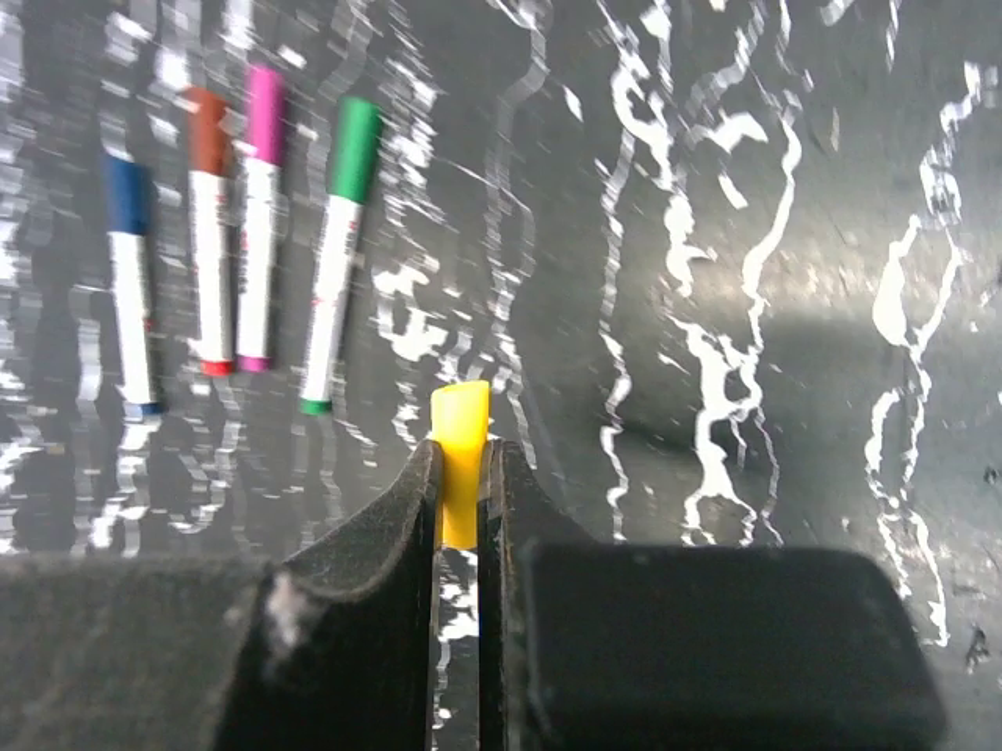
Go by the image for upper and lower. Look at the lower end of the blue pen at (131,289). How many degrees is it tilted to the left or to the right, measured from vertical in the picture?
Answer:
To the right by 4 deg.
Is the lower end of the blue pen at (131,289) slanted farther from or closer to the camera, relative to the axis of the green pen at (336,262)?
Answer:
Closer to the camera.
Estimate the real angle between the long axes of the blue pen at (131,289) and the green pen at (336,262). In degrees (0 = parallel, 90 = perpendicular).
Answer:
15 deg.
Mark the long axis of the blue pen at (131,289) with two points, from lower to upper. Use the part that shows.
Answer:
(140,415) and (122,157)
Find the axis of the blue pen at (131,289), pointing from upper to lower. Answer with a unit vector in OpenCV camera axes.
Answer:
[0.02, 1.00, 0.07]
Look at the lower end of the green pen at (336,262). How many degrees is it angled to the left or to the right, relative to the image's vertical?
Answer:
To the left by 10 deg.
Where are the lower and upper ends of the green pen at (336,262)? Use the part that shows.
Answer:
(311,414) and (364,100)
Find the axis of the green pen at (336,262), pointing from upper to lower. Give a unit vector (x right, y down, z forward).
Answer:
[-0.22, 0.96, 0.17]
